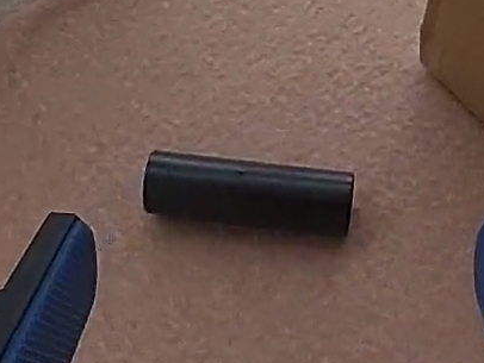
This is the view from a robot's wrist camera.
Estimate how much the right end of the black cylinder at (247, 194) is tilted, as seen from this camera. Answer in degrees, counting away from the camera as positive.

-5

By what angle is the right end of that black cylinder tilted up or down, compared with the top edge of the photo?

8° down

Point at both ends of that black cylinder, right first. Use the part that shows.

(352, 208) and (143, 179)

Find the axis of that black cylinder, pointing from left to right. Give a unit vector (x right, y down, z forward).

[0.99, 0.14, -0.10]

